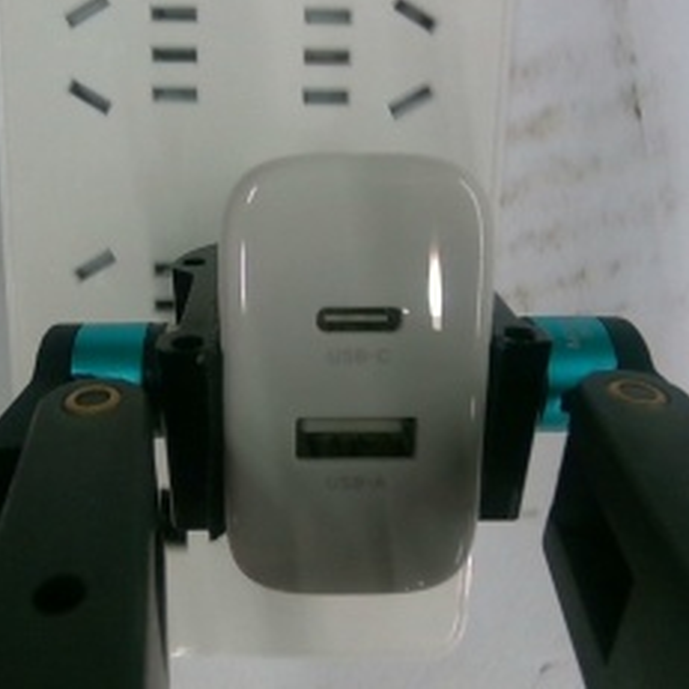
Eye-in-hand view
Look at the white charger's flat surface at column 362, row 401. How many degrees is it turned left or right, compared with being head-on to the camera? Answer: Right by 7 deg
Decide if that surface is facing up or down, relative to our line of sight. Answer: Down
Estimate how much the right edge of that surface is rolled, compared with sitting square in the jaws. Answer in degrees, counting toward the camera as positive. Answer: 1
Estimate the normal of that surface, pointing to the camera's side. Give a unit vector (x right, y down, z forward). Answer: (0.09, 0.19, -0.98)
